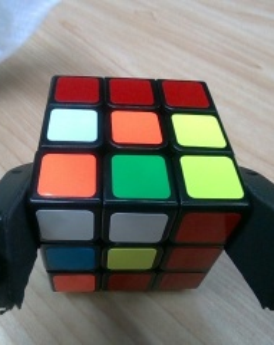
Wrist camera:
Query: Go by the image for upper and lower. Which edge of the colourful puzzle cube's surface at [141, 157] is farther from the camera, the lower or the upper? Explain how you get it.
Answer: Normal (right, down, forward): [0.14, -0.57, -0.81]
Result: the upper edge
